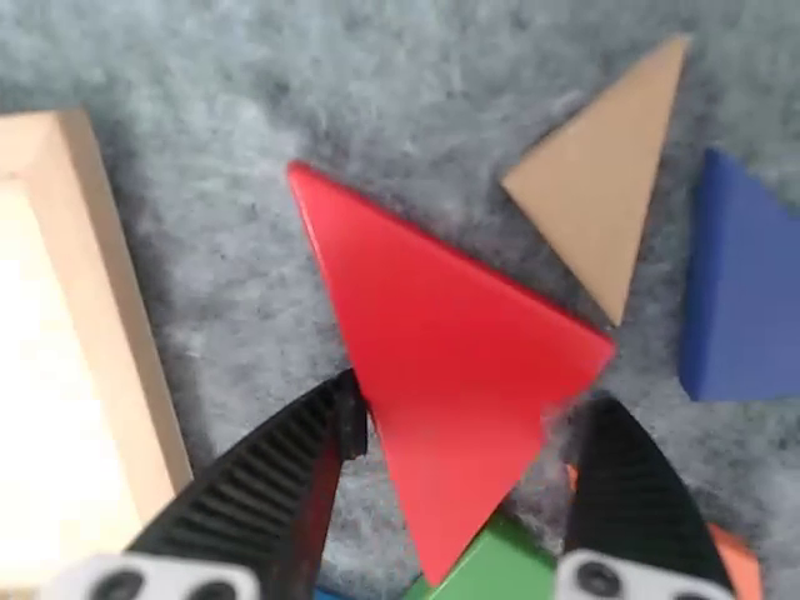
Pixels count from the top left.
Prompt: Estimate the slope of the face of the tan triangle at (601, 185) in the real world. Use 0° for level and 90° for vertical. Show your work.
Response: Normal (right, down, forward): (-0.12, 0.36, -0.92)
Up: (-0.07, 0.37, -0.93)
Result: 3°

